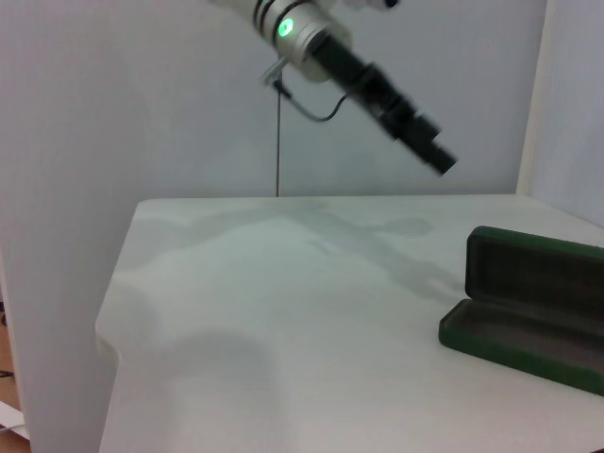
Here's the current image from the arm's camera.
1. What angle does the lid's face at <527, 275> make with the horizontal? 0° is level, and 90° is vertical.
83 degrees
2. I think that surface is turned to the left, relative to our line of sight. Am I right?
Yes
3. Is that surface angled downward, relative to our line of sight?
Yes
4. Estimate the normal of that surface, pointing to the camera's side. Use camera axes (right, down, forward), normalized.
x=-0.46, y=0.38, z=-0.81
